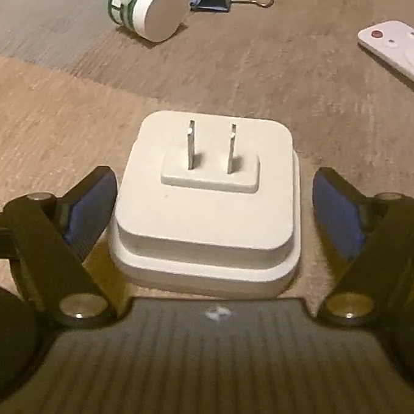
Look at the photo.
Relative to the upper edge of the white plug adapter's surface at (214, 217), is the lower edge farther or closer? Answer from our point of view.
closer
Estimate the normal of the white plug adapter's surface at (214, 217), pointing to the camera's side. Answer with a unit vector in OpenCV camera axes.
(0.00, -0.51, -0.86)
